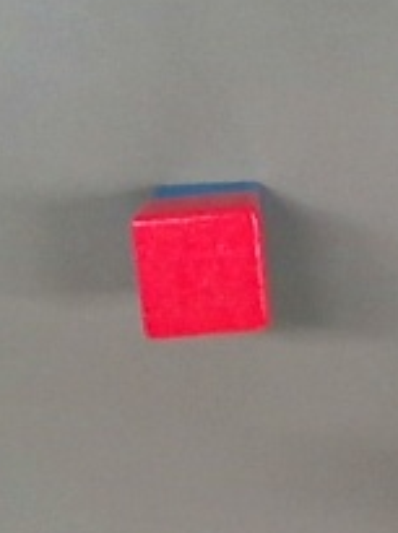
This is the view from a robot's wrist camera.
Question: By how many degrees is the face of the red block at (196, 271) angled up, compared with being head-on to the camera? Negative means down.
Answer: -12

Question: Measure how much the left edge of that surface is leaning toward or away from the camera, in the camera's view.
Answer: 7° away

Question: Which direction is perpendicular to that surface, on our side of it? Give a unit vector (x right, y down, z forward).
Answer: (-0.11, 0.20, -0.97)

